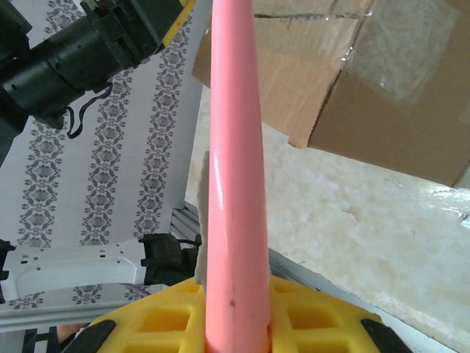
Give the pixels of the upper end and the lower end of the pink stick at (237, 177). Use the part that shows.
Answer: (231, 0) and (243, 352)
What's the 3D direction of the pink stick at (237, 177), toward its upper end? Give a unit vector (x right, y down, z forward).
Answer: x=-0.03, y=-0.97, z=0.23
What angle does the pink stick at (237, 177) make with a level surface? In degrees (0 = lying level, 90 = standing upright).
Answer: 2 degrees
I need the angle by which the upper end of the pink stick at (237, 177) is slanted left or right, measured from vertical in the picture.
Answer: 2 degrees left
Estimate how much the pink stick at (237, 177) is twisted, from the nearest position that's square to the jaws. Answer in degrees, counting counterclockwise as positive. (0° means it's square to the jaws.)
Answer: 2
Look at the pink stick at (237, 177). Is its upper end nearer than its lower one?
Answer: no
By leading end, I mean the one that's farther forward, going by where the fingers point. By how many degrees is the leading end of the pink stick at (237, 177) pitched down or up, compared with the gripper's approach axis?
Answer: 51 degrees up
